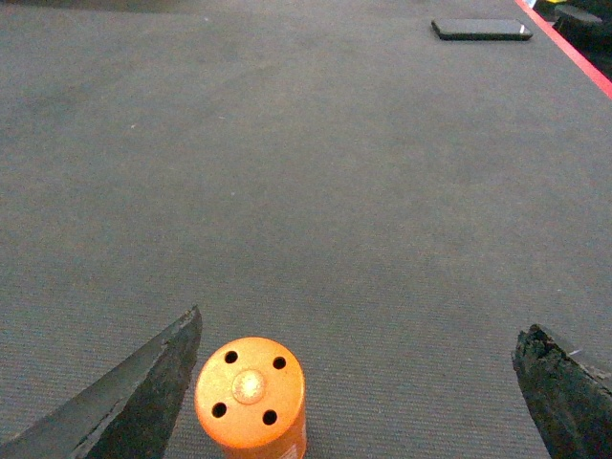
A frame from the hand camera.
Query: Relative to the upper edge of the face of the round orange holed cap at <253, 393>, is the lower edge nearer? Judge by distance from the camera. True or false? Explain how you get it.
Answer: Normal (right, down, forward): (0.02, -0.70, -0.71)
Result: true
